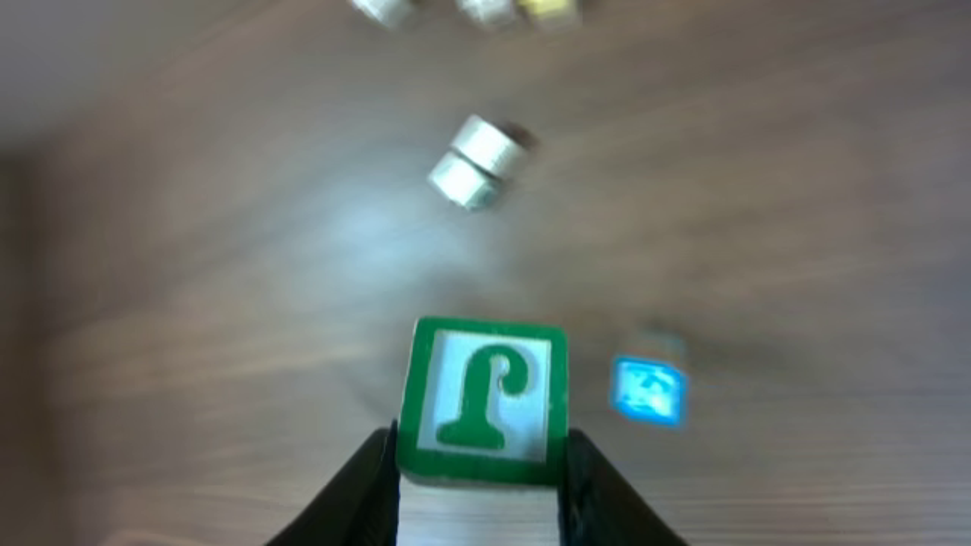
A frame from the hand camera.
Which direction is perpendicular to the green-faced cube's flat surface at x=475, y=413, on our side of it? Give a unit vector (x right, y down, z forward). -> [-0.01, -0.50, -0.87]
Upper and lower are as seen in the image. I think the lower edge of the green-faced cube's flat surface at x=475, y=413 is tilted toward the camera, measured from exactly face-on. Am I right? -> Yes
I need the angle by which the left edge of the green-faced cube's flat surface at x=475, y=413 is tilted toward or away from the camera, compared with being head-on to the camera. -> Away from the camera by 2°
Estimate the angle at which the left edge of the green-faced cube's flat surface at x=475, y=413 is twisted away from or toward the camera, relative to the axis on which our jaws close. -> Away from the camera by 1°
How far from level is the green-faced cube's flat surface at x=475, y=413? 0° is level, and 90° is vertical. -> 38°
